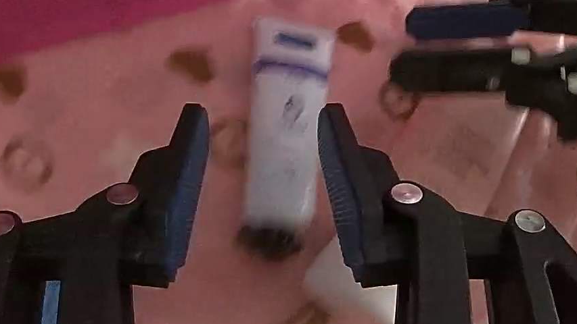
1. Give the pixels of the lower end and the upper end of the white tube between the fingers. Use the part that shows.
278,259 and 286,18
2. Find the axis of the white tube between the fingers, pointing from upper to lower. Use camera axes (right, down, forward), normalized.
[-0.03, 0.97, -0.25]
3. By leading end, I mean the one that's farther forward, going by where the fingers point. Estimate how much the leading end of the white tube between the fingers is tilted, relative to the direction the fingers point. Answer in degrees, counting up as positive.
39
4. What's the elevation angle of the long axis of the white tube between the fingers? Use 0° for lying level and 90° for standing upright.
3°
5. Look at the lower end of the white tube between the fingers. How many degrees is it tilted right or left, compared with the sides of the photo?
2° left
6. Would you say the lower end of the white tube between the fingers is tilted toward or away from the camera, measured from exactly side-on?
Toward the camera
